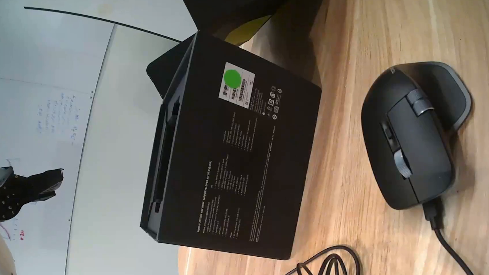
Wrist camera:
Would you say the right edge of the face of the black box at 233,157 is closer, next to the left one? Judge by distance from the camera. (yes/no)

no

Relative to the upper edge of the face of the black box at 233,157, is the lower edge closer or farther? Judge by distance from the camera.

closer

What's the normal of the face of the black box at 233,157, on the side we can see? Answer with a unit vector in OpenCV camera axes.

(0.43, -0.21, -0.88)

